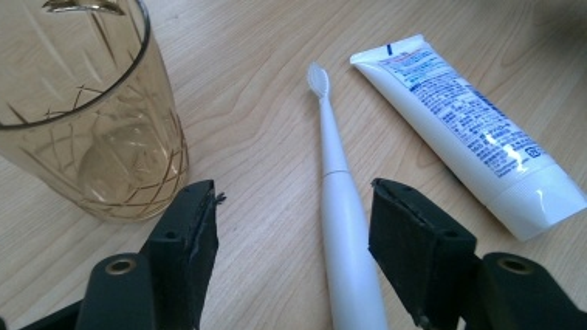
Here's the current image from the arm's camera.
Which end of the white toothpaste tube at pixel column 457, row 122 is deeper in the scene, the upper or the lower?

upper

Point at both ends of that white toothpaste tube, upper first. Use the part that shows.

column 372, row 34 and column 556, row 224

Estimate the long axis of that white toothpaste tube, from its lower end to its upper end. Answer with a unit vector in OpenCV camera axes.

[-0.40, -0.74, 0.54]

